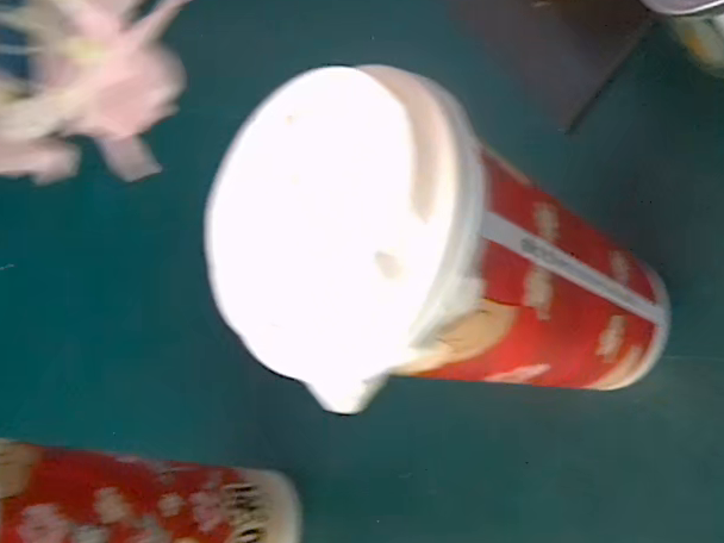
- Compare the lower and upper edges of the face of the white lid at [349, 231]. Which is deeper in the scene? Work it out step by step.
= Normal (right, down, forward): [-0.68, -0.17, -0.72]
Result: upper
